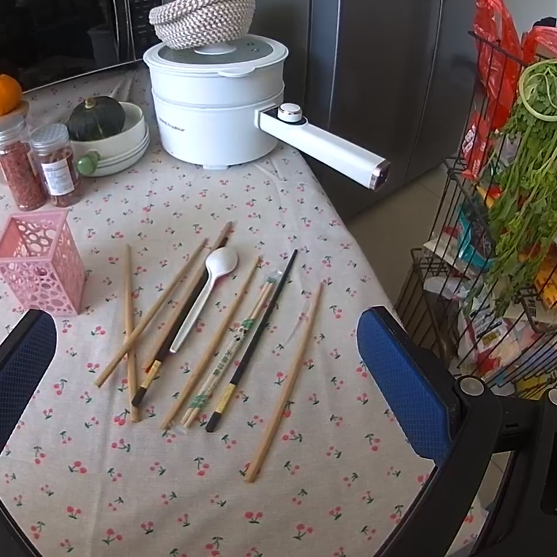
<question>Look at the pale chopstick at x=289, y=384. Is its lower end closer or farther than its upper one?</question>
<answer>closer</answer>
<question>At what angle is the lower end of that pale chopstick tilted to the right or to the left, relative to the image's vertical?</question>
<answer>20° to the left</answer>
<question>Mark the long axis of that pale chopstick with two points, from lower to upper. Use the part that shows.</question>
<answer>x=248, y=482 and x=322, y=282</answer>
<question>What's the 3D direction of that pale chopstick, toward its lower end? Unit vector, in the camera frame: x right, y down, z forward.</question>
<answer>(-0.29, 0.70, -0.66)</answer>
